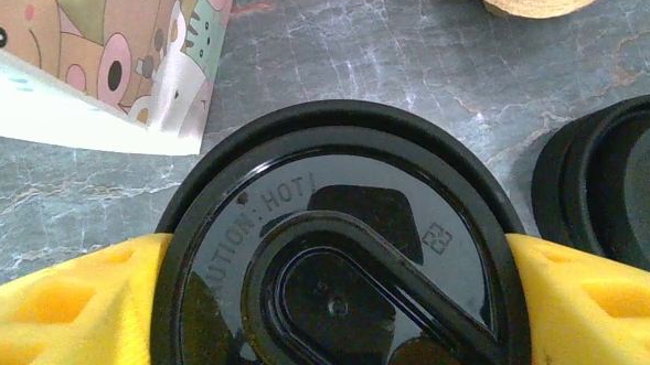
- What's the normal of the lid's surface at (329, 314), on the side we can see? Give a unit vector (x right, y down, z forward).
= (0.00, -0.16, -0.99)
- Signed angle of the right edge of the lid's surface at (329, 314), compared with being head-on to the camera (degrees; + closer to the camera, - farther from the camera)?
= 0
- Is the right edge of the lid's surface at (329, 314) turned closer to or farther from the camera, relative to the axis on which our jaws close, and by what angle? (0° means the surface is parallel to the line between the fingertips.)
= 2 degrees farther
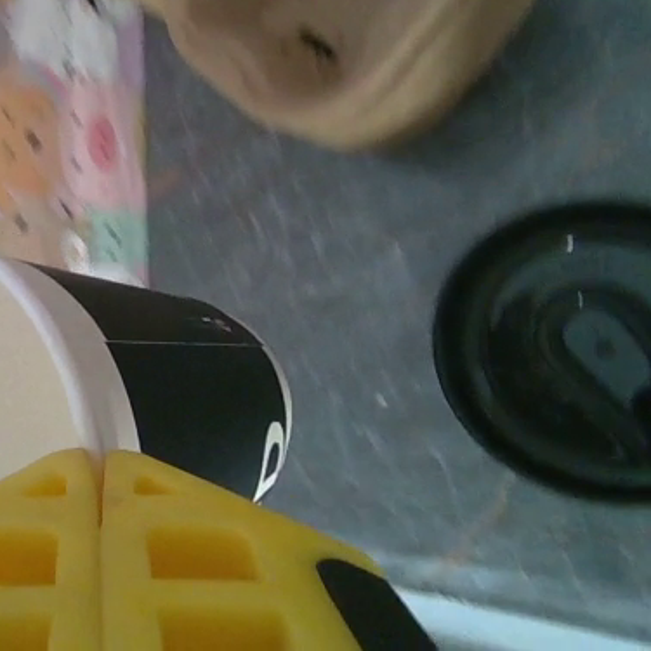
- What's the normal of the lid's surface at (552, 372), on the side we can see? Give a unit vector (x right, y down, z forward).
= (-0.33, 0.05, -0.94)
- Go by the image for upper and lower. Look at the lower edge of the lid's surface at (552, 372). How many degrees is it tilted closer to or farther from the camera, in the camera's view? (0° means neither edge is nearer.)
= 6 degrees farther
